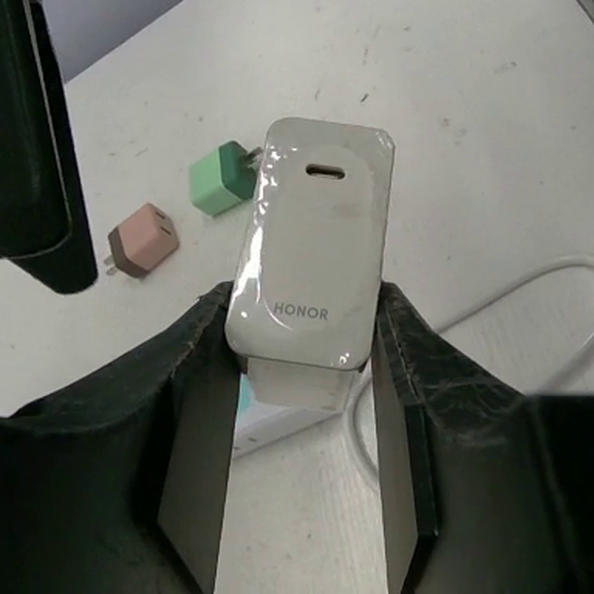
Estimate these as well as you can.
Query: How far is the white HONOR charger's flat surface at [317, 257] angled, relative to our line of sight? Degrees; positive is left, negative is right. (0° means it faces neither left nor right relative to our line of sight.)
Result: 1
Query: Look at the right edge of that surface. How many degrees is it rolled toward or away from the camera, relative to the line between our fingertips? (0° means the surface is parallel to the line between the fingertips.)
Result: 1° away
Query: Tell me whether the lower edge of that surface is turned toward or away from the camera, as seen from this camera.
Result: toward
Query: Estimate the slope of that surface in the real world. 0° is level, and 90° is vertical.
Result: 30°
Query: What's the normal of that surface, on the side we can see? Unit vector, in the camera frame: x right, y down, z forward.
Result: x=-0.04, y=-0.30, z=-0.95
